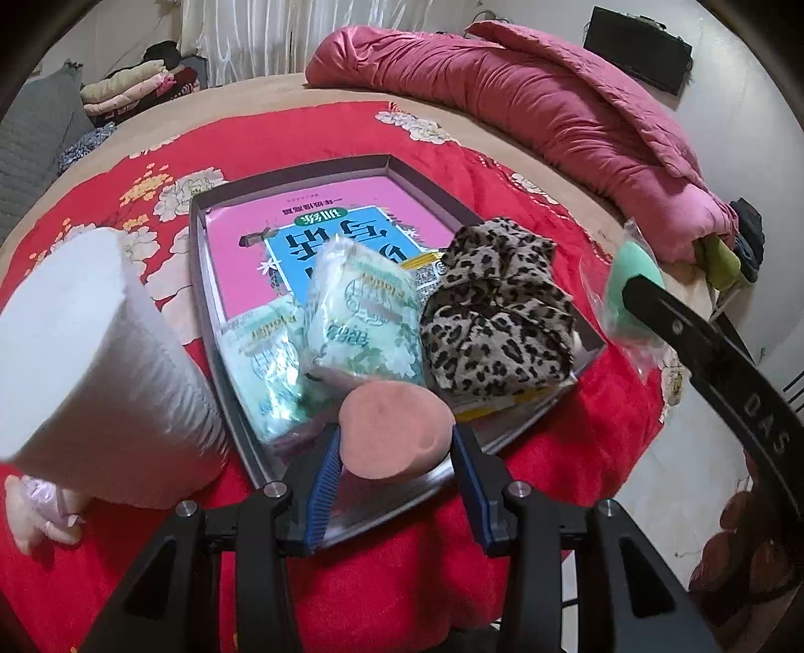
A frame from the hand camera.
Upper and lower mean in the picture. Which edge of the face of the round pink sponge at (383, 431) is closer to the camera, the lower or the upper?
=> the lower edge
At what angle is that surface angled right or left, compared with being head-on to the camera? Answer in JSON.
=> {"direction": "left", "degrees": 16}
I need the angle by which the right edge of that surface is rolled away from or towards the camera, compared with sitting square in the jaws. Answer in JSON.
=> {"direction": "towards", "degrees": 13}
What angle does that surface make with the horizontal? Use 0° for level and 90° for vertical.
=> 21°
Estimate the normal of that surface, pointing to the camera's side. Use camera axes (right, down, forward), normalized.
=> x=-0.21, y=-0.57, z=-0.80
